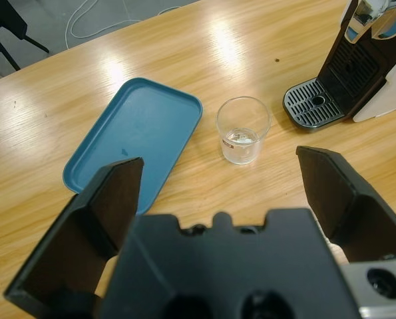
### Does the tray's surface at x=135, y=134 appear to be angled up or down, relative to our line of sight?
Up.

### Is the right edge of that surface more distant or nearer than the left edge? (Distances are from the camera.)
Nearer.

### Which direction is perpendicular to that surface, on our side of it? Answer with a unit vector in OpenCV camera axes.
(-0.16, -0.36, -0.92)

